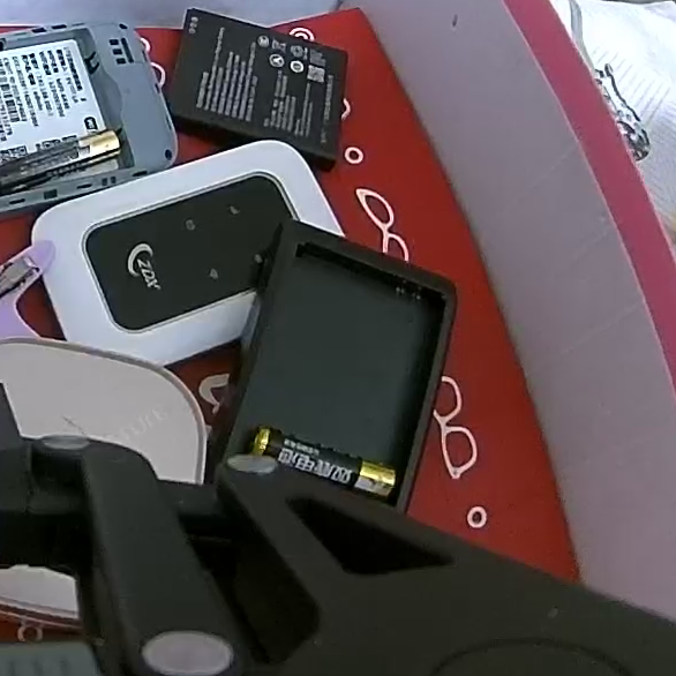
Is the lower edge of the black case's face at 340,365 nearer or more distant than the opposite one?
nearer
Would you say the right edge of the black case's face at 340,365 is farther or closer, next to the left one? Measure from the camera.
farther
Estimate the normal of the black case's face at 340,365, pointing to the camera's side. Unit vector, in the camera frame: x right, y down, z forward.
(0.39, -0.34, -0.85)
